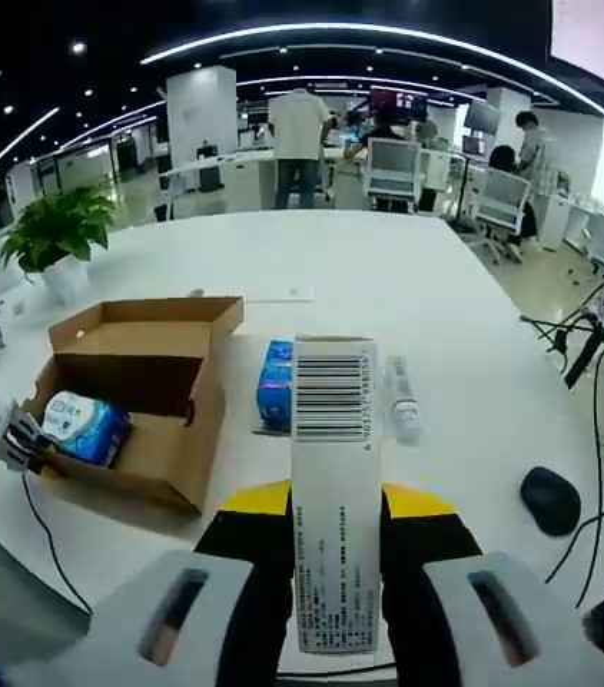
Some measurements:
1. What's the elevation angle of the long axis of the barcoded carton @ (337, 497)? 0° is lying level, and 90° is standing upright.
28 degrees
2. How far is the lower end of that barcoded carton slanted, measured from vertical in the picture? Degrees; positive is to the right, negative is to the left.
3
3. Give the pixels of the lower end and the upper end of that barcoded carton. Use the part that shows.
(346, 653) and (328, 335)
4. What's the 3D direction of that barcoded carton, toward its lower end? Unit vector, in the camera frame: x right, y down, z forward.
(0.02, 0.93, -0.36)
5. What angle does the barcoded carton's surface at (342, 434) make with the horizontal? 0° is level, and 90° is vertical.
30 degrees
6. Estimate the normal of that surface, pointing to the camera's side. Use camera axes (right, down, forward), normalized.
(-0.04, -0.32, -0.95)
